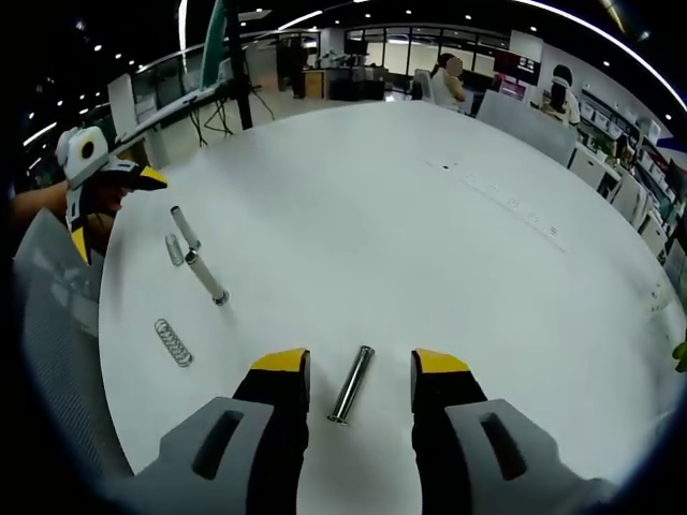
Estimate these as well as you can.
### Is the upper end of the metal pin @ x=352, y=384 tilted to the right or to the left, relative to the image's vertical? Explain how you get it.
Ends: upper x=368, y=346; lower x=335, y=422
Result: To the right

